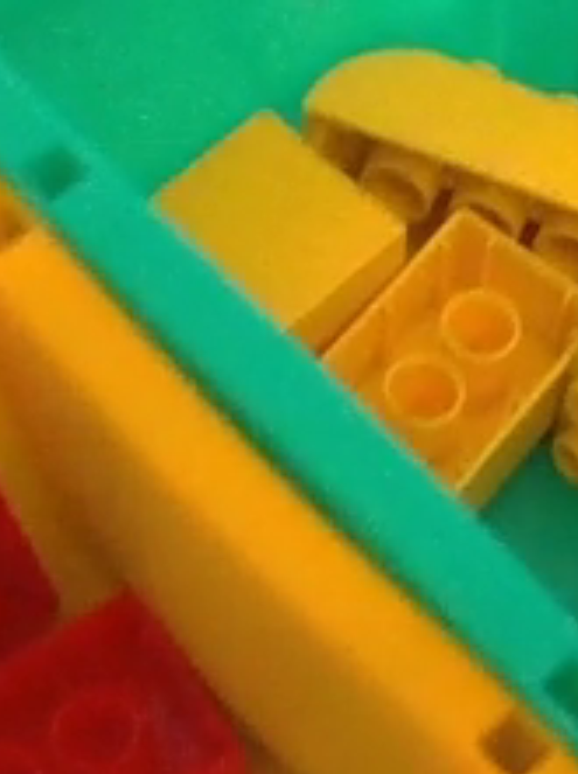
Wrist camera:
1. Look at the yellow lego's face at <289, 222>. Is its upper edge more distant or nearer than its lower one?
More distant
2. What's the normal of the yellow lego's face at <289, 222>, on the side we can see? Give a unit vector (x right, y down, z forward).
[-0.02, -0.53, -0.85]
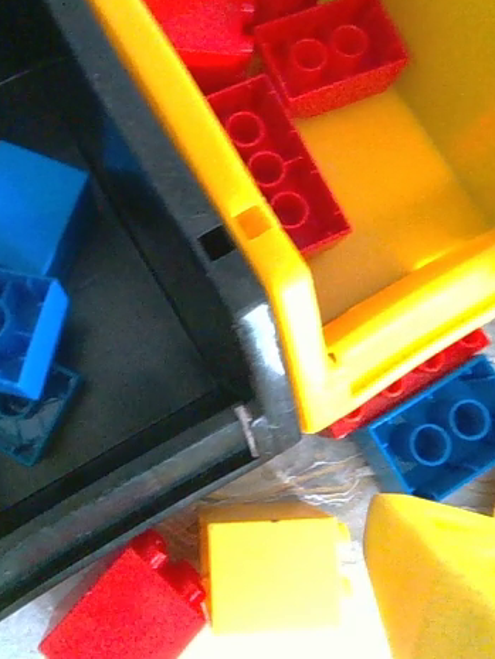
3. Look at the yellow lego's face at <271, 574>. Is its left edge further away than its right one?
No
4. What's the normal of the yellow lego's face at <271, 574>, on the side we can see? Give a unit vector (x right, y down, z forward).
[0.17, -0.15, -0.97]
